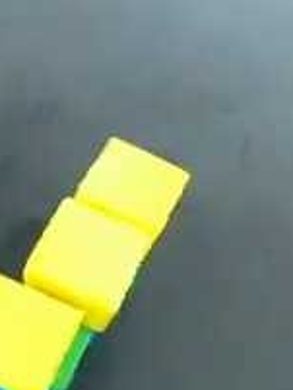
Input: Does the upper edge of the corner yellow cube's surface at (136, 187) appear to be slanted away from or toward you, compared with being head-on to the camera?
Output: Away from me
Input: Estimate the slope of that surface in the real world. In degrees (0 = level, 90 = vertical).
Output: 1 degree
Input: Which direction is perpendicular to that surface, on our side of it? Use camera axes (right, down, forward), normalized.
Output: x=0.27, y=-0.51, z=-0.81
